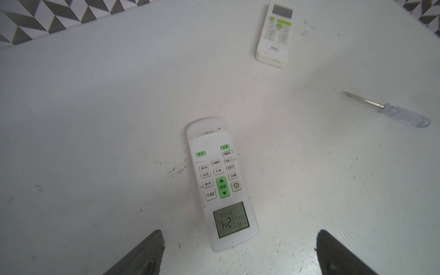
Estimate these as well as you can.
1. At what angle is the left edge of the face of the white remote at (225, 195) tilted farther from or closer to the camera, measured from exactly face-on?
2° closer.
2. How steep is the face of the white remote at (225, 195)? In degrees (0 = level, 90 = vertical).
0°.
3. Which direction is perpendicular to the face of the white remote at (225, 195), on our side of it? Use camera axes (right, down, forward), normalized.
[0.00, -0.41, -0.91]
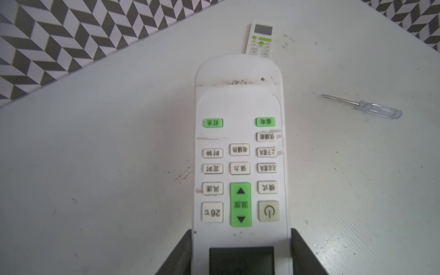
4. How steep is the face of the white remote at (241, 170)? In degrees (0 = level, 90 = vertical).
10°.
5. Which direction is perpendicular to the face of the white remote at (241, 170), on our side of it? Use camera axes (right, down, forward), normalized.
[-0.10, -0.26, -0.96]
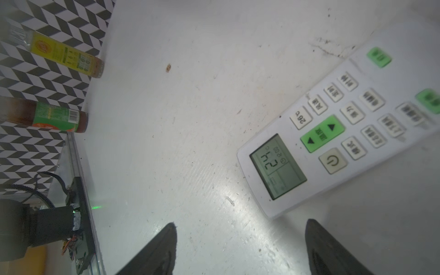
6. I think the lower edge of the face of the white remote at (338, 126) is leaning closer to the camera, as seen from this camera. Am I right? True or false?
True.
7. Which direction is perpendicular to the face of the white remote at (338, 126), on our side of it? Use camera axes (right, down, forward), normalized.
[-0.60, -0.17, -0.78]
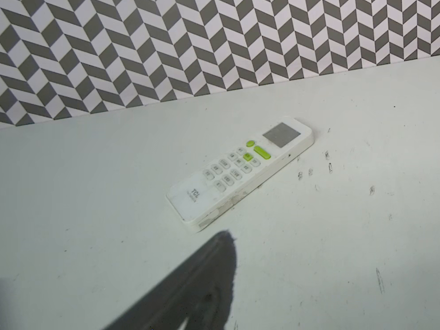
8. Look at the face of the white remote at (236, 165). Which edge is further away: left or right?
Left.
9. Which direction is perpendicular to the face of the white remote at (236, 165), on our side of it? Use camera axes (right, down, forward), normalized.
[-0.34, -0.71, -0.62]
